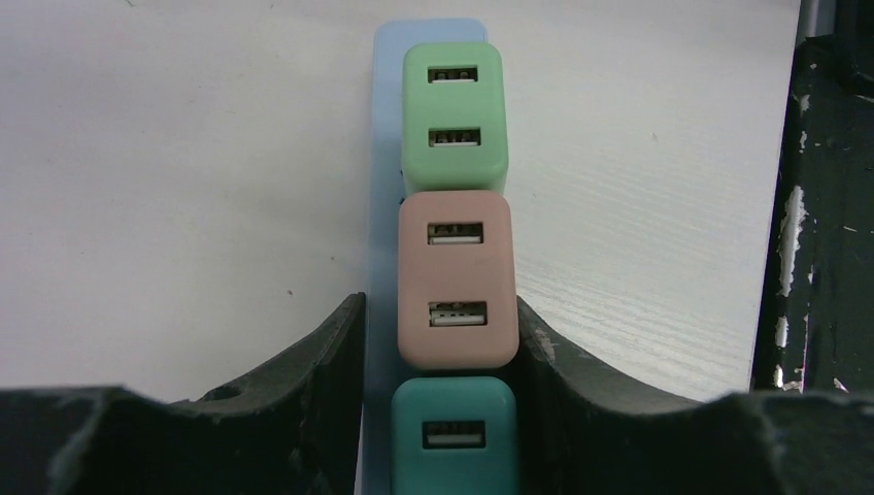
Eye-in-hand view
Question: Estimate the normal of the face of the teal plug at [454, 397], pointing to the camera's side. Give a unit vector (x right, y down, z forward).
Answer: [-0.02, -0.24, -0.97]

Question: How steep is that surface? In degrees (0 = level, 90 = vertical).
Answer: 2 degrees

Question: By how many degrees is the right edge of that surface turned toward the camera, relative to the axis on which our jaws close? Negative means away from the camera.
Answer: 1

